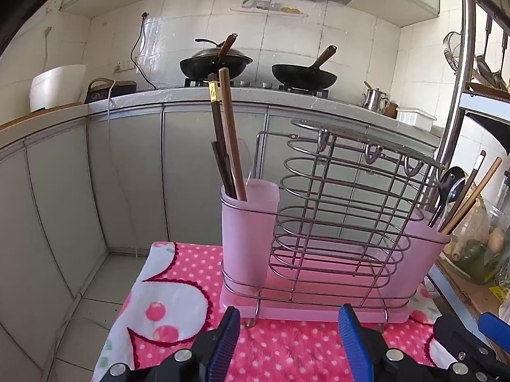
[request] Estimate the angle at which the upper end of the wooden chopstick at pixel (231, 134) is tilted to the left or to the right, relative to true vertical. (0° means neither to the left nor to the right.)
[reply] 13 degrees left
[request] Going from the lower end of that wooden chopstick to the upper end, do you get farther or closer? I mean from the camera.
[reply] closer
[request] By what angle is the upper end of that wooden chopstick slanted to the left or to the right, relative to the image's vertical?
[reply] 8 degrees left
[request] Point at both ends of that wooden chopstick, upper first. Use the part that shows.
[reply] (223, 67) and (242, 201)
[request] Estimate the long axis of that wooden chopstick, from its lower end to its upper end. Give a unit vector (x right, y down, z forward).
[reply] (-0.12, -0.85, -0.51)
